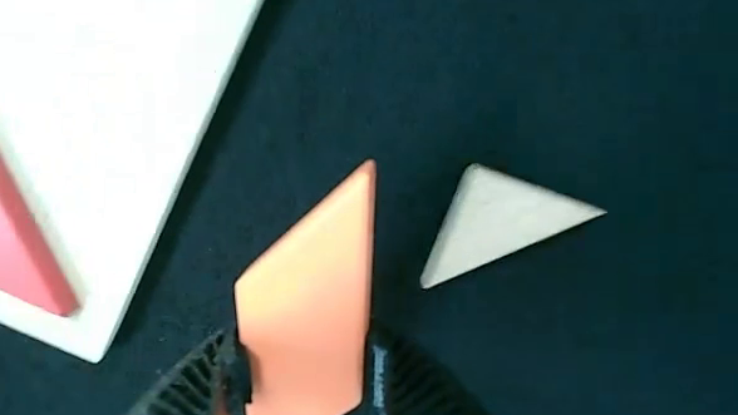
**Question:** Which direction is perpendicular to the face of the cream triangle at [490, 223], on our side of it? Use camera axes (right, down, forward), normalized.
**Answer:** x=0.02, y=0.25, z=-0.97

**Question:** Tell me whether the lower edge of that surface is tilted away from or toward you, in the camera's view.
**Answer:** away

